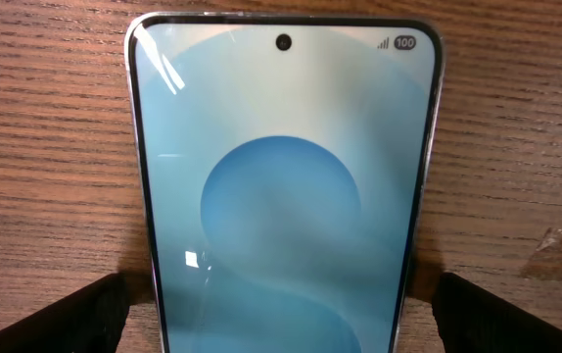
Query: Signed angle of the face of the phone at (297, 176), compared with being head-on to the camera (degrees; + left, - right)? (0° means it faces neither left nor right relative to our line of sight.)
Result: -3
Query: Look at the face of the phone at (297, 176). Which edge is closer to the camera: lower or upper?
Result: upper
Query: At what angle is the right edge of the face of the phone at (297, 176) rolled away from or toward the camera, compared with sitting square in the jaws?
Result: 0°
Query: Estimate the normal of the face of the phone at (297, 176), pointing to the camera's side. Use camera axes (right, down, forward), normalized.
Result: (0.00, 0.31, -0.95)
